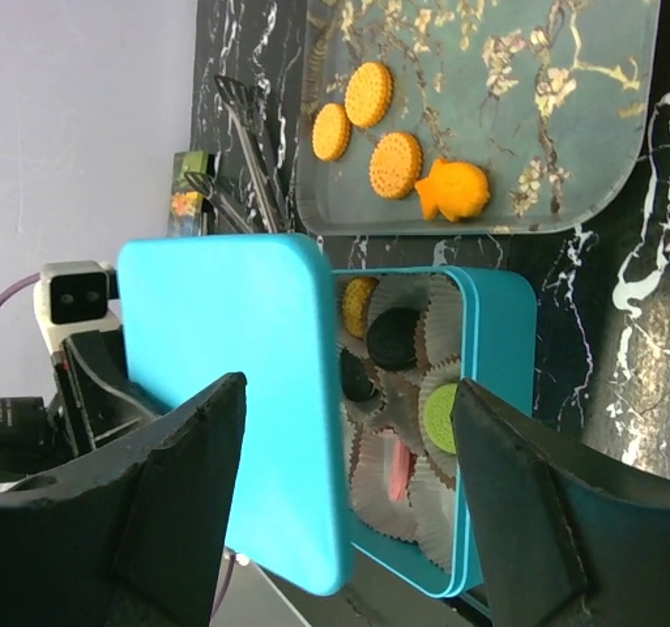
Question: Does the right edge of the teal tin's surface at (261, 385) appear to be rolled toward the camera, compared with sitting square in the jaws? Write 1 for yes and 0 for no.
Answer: 1

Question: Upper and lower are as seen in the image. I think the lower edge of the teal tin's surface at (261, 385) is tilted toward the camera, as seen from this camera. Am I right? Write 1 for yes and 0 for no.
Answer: 0

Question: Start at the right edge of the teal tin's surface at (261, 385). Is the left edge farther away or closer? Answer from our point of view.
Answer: Farther away.

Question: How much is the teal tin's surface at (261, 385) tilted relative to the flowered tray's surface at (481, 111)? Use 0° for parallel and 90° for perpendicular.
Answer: 16 degrees.

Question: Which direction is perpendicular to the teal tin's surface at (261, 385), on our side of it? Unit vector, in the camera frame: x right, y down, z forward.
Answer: [-0.67, 0.17, -0.73]

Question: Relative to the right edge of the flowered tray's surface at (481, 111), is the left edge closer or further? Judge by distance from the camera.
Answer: Further.

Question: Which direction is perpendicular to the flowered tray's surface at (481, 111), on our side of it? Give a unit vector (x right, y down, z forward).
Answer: [-0.82, 0.01, -0.57]

